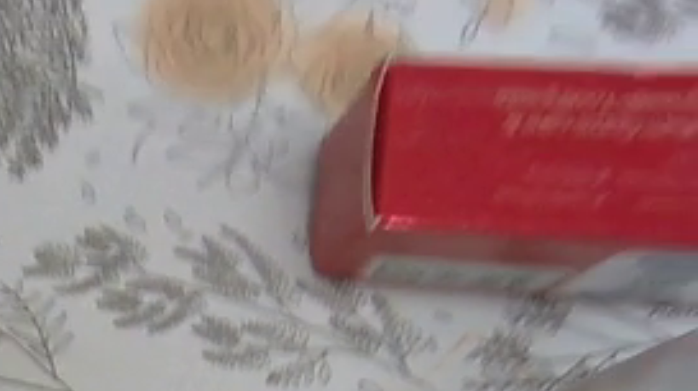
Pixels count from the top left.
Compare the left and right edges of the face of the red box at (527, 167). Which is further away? right
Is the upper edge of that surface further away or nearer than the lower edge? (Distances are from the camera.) further away
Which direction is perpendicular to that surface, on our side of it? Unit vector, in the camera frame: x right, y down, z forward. [0.24, -0.34, -0.91]
